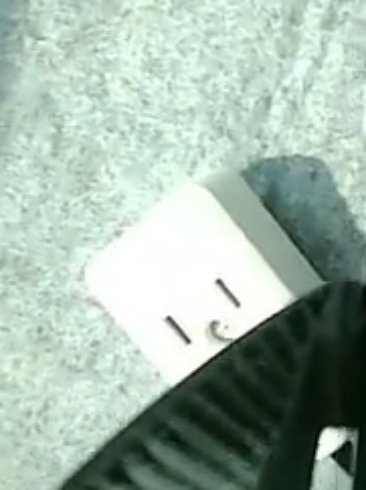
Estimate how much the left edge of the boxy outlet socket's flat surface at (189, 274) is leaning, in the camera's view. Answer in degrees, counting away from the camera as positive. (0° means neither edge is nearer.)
26
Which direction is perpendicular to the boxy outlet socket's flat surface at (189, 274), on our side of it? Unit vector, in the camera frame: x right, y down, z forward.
[-0.44, 0.11, -0.89]
